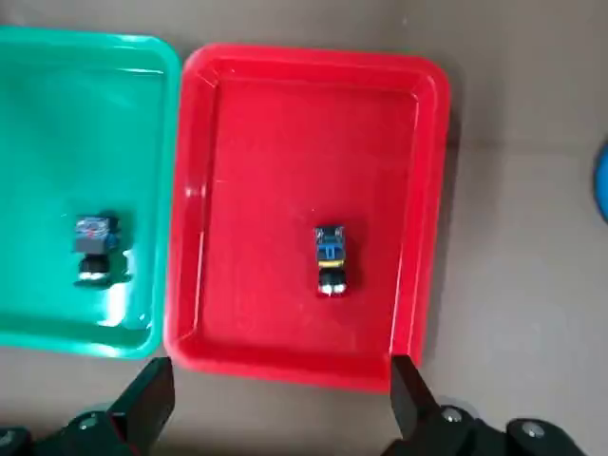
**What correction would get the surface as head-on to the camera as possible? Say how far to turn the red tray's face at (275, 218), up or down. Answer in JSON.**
{"turn": "up", "degrees": 1}

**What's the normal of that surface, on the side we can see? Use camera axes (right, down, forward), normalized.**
(-0.06, 0.05, -1.00)

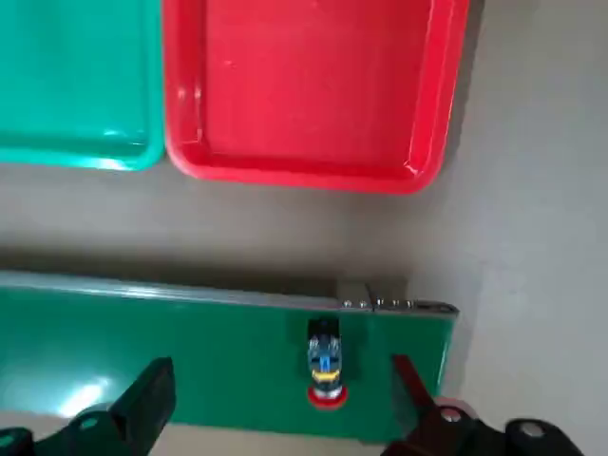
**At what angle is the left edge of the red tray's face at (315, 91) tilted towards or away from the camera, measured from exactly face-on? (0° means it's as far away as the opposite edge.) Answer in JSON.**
{"direction": "away", "degrees": 2}

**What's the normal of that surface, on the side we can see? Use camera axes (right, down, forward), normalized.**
(-0.06, 0.27, -0.96)

